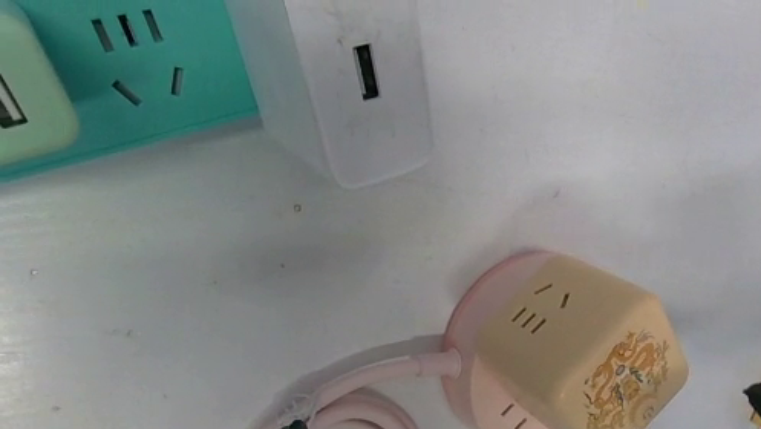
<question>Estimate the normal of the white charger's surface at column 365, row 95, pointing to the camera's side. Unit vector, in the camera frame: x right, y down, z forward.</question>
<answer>[0.42, 0.27, -0.87]</answer>
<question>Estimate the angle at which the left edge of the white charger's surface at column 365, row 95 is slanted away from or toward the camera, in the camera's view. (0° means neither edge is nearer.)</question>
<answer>24 degrees toward the camera.</answer>
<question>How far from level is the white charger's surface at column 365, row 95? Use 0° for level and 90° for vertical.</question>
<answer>10 degrees.</answer>
